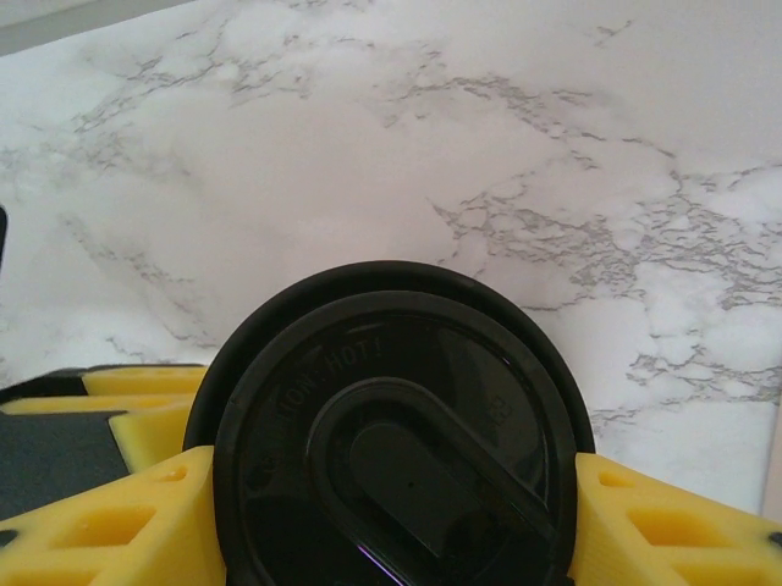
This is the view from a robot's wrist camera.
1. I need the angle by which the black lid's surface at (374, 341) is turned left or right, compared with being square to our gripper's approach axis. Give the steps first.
Normal (right, down, forward): [0.04, -0.22, -0.98]
Fingers: [0.01, -0.41, 0.91]
Result: right by 4°
